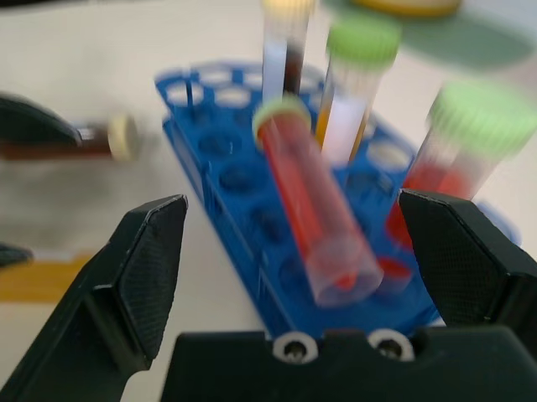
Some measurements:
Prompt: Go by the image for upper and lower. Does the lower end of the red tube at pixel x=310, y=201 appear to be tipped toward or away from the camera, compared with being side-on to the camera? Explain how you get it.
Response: Ends: lower x=352, y=302; upper x=270, y=103
Axis, upper to lower (right, down, forward): [0.22, 0.73, -0.64]
Result: toward

